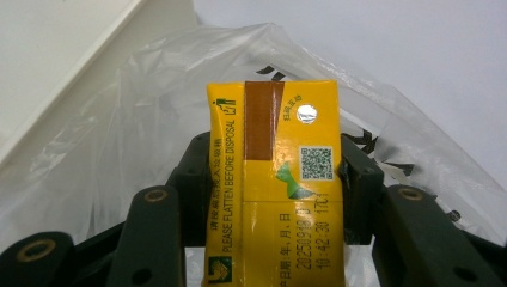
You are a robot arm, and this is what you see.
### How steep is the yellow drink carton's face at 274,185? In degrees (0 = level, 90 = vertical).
2°

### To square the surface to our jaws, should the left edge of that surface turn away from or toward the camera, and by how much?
turn it 3° toward the camera

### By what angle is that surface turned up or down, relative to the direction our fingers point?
32° up

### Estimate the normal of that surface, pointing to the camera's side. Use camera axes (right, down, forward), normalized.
(-0.04, -0.23, -0.97)

